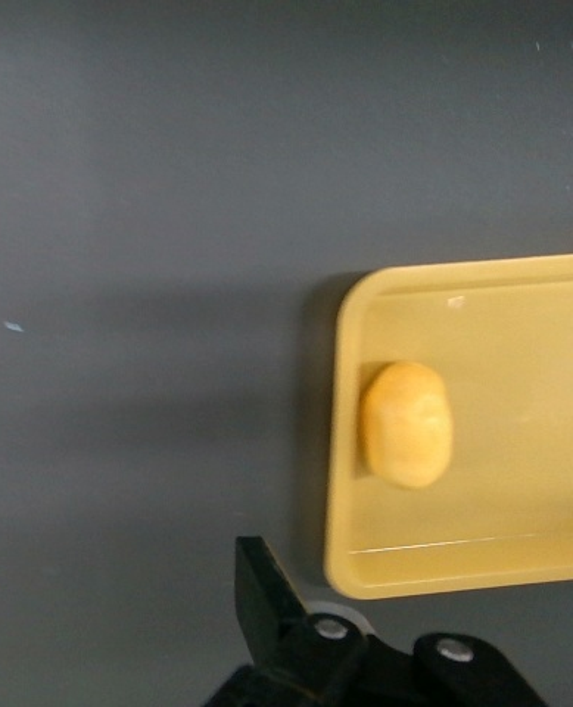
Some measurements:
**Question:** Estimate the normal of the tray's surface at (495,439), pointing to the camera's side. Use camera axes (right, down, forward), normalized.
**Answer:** (0.35, 0.26, -0.90)

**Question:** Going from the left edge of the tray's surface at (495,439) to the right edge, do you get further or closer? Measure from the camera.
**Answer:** Further

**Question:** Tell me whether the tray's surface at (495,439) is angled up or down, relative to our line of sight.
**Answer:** Down

